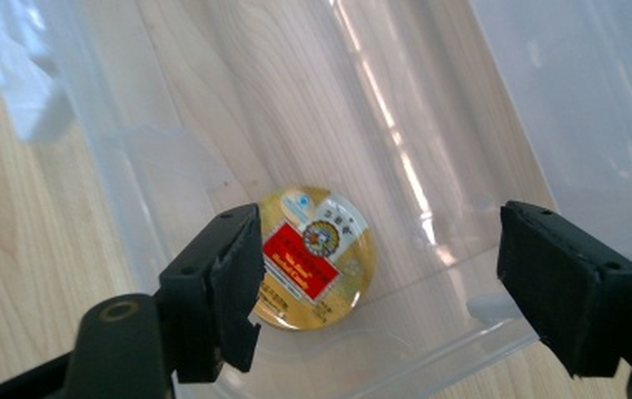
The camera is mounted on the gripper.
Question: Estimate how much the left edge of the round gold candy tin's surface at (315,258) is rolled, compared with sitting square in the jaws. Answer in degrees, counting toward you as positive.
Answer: 10

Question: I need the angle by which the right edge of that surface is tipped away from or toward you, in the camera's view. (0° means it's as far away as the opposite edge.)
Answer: away by 5°

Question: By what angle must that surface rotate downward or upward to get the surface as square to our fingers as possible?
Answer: turn it down by 23°

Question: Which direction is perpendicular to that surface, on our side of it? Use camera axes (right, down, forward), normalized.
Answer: x=0.08, y=-0.10, z=-0.99

